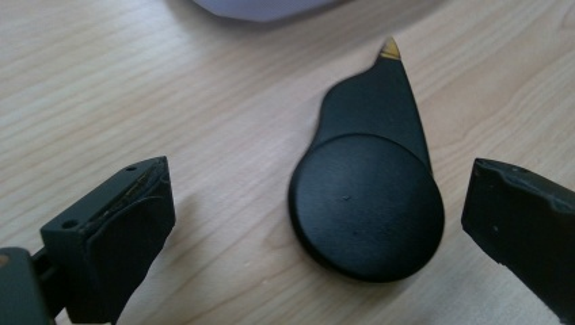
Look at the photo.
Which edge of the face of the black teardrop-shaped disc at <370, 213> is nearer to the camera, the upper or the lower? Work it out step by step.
Normal (right, down, forward): x=0.05, y=-0.42, z=-0.91
Result: Lower.
